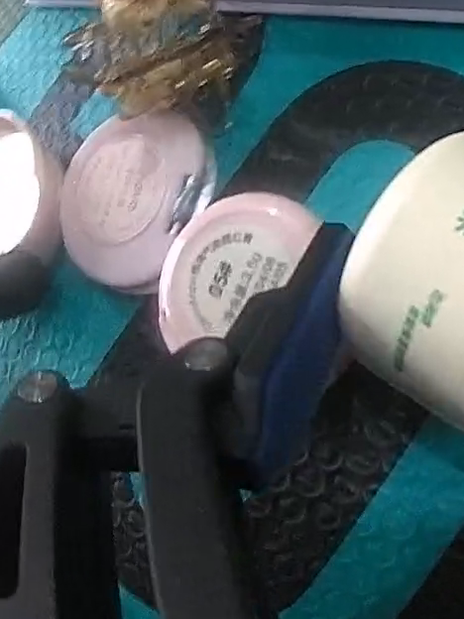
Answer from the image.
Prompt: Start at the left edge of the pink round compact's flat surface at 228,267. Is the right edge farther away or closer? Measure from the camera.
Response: Closer

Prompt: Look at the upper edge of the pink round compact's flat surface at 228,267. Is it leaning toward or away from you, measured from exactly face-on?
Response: Away from me

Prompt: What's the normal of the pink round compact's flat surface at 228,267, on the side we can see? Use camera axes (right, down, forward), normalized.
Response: (-0.47, -0.23, -0.85)

